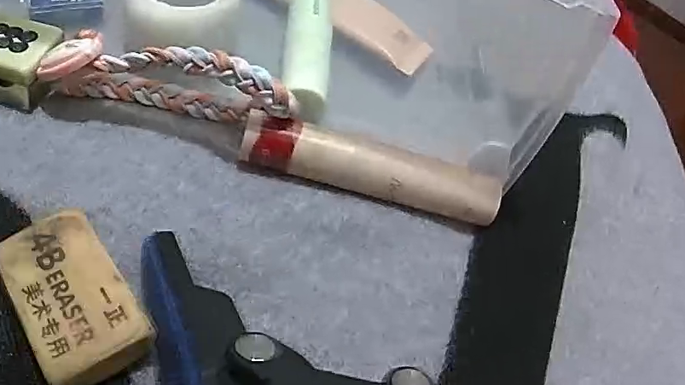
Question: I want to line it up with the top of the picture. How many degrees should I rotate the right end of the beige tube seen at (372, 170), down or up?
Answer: turn it 15 deg up

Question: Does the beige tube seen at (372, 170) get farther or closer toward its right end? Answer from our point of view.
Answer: farther

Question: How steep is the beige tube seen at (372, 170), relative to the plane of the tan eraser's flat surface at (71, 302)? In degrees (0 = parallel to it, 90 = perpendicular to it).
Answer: 4 deg

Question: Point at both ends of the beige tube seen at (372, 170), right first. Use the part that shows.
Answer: (499, 206) and (241, 134)

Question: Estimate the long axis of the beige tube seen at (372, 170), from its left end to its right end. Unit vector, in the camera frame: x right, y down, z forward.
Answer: [0.94, 0.25, 0.22]

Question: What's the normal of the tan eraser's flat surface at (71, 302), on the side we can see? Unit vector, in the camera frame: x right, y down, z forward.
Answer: [0.26, -0.54, -0.80]

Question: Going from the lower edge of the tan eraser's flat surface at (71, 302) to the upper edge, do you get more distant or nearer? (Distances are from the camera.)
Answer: more distant

